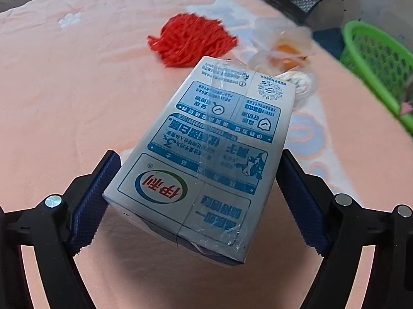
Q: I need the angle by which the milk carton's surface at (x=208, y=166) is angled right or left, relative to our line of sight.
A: right by 5 degrees
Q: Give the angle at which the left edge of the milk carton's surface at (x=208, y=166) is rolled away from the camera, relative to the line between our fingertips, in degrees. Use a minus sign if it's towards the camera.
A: -2
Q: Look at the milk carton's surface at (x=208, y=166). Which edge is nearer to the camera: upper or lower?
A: the lower edge
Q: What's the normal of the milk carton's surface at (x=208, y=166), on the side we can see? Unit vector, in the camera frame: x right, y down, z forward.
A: [0.08, -0.46, -0.89]
